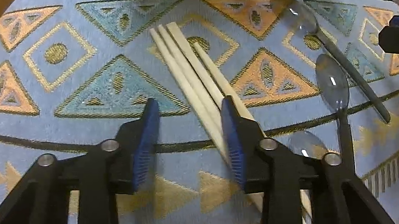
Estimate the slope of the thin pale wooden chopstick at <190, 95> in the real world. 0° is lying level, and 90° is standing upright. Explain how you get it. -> Ends: upper <151, 28>; lower <230, 160>
Axis, lower to upper (right, down, forward): x=-0.51, y=-0.85, z=0.11
Up: x=0.14, y=-0.19, z=-0.97
Result: 1°
